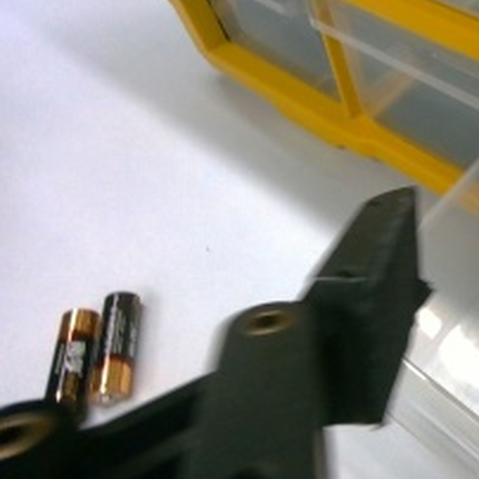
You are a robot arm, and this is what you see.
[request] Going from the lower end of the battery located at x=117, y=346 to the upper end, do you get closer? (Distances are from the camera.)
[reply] no
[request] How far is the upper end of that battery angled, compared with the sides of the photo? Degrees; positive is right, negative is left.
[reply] 8
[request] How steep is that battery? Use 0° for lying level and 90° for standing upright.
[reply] 1 degree
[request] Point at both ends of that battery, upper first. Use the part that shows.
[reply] x=125, y=292 and x=108, y=403
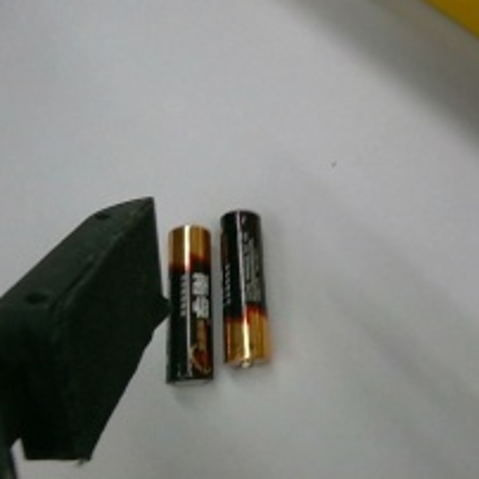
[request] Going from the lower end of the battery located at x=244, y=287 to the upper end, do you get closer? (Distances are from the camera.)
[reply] no
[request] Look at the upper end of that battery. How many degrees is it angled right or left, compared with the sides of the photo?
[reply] left by 4 degrees
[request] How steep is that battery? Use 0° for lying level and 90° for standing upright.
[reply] 2 degrees
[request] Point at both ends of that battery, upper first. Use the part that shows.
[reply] x=239, y=211 and x=249, y=366
